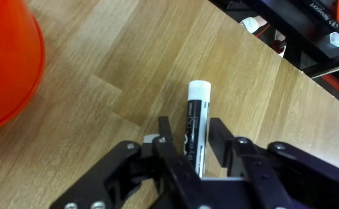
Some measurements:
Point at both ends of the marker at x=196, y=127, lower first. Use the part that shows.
x=194, y=176 and x=198, y=80
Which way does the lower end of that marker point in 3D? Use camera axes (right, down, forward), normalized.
(-0.07, 0.97, -0.24)
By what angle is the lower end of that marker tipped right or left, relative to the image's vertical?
3° left.
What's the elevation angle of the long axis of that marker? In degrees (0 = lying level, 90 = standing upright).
2°.
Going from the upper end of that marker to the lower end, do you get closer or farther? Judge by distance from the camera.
Closer.
